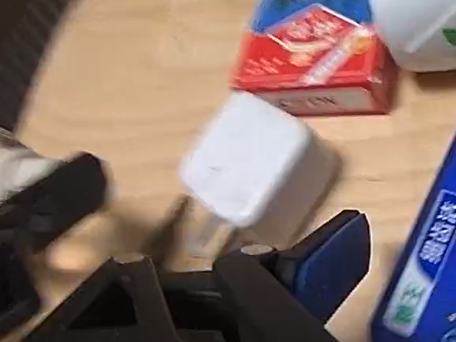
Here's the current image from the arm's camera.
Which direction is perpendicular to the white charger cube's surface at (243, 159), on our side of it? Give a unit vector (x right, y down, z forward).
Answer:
x=-0.53, y=-0.44, z=-0.72
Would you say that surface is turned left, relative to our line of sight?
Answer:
Yes.
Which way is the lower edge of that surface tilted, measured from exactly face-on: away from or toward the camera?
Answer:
Toward the camera.
